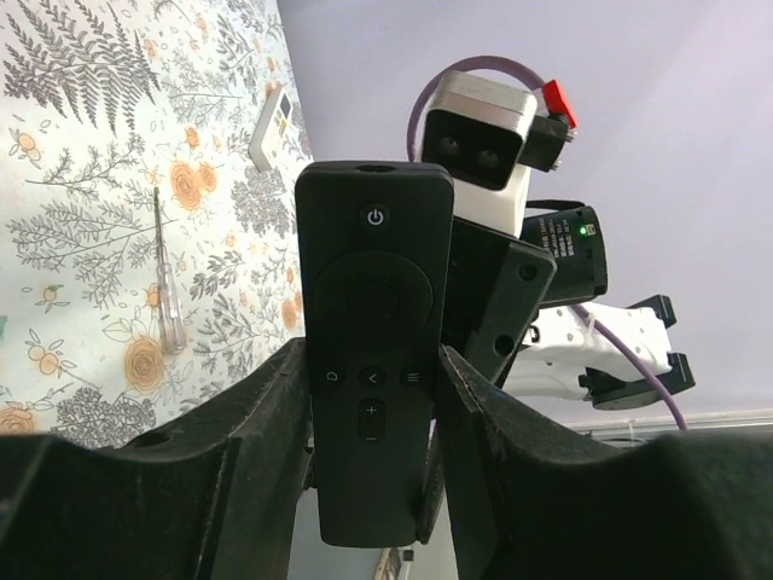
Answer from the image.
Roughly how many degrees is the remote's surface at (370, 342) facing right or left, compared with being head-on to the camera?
1 deg right
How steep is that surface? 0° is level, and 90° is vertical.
80 deg
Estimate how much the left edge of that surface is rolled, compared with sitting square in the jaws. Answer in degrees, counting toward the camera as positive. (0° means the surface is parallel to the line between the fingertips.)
2
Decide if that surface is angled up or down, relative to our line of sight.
Down
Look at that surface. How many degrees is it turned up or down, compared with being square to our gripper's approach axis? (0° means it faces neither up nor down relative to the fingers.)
21 deg up
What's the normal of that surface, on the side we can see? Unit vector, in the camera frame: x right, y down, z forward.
[0.05, 0.48, -0.87]
